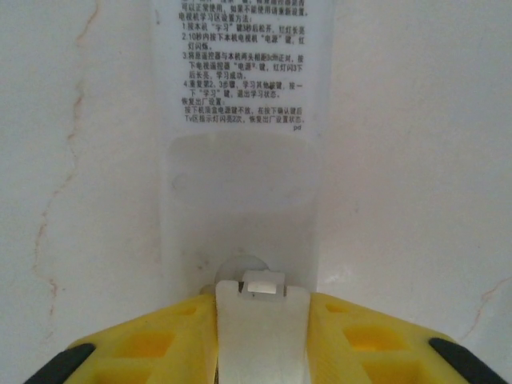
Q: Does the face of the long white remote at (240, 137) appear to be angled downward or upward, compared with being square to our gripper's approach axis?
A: Upward.
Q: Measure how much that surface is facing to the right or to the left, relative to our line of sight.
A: 5 degrees to the right.
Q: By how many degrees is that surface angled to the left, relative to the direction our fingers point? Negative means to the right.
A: -8
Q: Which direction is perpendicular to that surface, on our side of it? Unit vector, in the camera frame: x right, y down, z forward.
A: (0.13, 0.22, -0.97)
